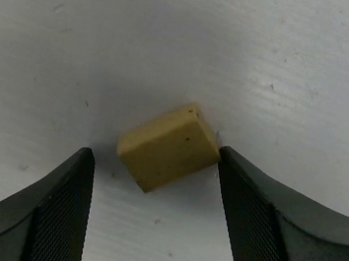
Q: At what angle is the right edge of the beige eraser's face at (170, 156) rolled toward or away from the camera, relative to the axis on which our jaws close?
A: 0°
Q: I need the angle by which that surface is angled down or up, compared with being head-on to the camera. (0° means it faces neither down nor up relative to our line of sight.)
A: 32° down
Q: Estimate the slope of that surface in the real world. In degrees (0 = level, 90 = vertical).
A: 3°
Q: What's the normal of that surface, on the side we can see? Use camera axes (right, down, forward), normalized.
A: x=0.02, y=0.47, z=-0.88
